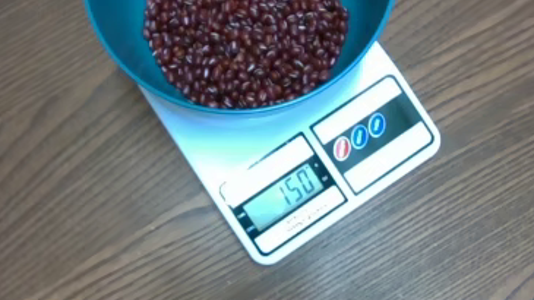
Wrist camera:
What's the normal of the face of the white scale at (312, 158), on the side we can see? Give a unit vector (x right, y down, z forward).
(0.04, -0.12, -0.99)
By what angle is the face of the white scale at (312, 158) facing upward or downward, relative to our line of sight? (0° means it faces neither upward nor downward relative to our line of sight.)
up by 6 degrees
